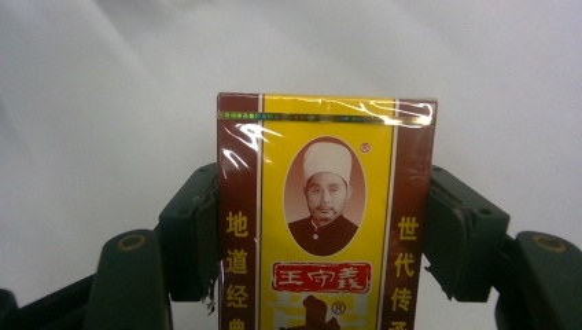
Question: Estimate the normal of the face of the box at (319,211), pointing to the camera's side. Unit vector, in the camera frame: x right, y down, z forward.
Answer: [0.00, 0.10, -1.00]

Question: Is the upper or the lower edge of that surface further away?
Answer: lower

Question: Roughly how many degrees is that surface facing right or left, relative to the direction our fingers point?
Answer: 0 degrees

